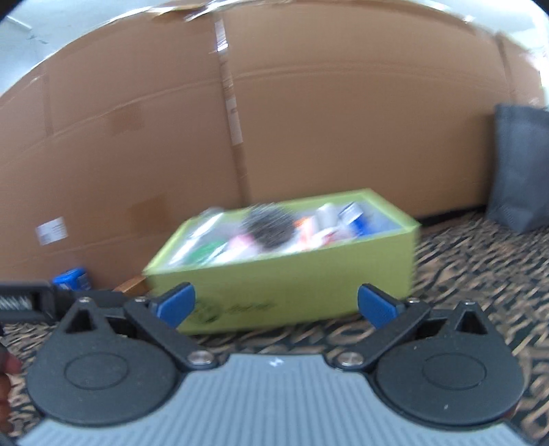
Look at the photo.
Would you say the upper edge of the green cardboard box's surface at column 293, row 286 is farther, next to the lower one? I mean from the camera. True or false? false
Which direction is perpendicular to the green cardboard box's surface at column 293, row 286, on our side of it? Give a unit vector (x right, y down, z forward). (0.01, 0.36, -0.93)
